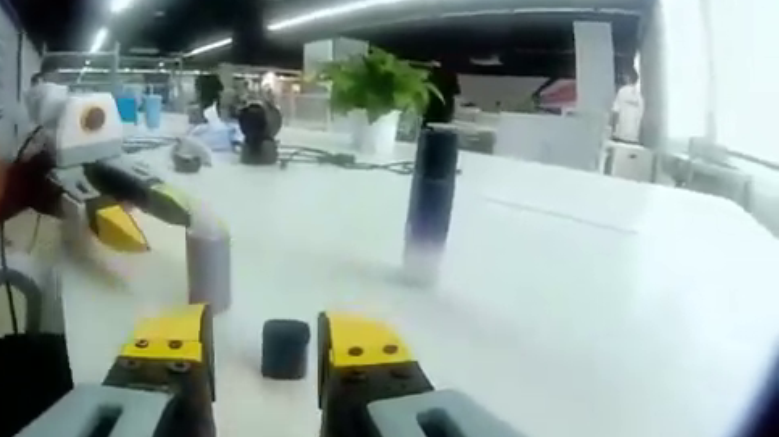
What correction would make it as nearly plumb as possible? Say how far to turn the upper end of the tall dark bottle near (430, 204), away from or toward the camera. Turn it 1° toward the camera
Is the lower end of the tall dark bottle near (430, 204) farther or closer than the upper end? Farther
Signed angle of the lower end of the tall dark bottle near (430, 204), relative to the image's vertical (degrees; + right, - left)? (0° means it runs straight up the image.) -8
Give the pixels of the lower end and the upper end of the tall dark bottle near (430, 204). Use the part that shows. (416, 281) and (439, 126)
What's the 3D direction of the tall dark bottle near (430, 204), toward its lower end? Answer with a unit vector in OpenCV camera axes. x=-0.12, y=0.95, z=0.31
